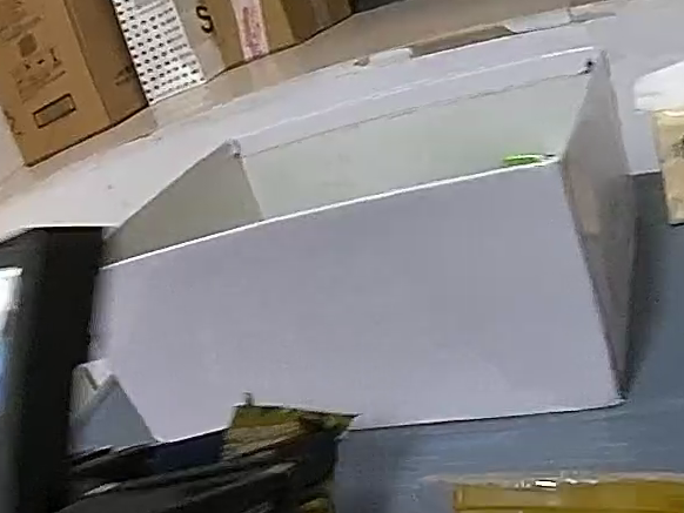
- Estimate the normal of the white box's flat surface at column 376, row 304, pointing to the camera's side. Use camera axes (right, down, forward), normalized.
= x=-0.36, y=0.50, z=-0.79
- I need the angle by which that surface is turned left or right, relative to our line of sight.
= Left by 22 degrees.
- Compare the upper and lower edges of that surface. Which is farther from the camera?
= Lower.
